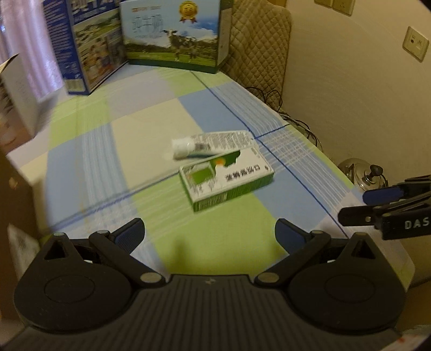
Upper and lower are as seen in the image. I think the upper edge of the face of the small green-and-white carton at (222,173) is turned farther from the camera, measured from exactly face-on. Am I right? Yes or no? Yes
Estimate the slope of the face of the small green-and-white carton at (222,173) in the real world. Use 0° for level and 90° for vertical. 1 deg
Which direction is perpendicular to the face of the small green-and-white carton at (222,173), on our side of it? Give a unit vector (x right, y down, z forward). [0.05, -0.58, -0.81]
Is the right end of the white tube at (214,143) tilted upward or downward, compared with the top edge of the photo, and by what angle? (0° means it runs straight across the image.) 8 deg up
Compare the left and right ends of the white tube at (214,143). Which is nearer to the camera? Left
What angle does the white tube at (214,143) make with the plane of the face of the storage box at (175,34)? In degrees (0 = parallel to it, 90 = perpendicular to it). 41 deg
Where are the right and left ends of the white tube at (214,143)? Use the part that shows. (256,137) and (172,149)
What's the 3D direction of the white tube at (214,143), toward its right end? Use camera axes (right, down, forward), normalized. [0.88, -0.20, 0.44]
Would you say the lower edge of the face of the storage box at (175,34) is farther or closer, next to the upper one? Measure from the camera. Farther
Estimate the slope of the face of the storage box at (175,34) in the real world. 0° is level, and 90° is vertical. 89 deg
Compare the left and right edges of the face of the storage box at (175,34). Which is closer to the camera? Right
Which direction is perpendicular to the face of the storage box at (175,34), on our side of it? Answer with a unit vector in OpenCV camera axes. [-0.29, 0.76, -0.58]
